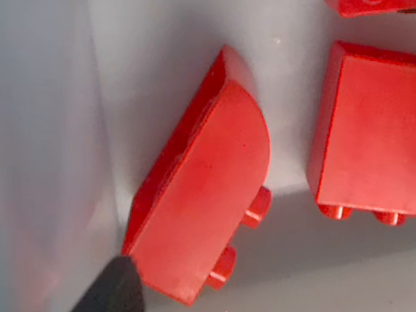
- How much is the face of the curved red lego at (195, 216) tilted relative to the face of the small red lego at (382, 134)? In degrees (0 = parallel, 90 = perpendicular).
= 5 degrees
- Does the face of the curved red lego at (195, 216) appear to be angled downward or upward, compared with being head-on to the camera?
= down
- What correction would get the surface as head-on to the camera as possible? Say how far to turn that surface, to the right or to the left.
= turn it 4 degrees left
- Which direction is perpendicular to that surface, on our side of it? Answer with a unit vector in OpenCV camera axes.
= x=0.07, y=0.38, z=-0.92
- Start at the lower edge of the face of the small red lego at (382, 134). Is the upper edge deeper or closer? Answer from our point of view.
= closer
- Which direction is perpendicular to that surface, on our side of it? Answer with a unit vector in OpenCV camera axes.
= x=-0.02, y=0.39, z=-0.92
